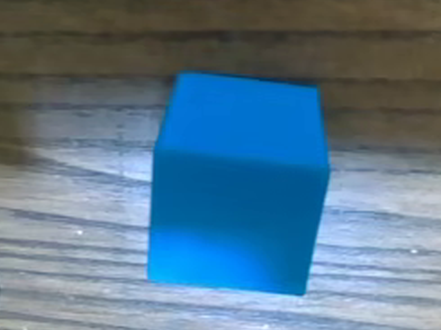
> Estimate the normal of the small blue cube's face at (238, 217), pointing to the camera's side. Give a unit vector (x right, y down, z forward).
x=-0.06, y=0.50, z=-0.86
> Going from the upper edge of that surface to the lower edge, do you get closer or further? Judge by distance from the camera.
Further.
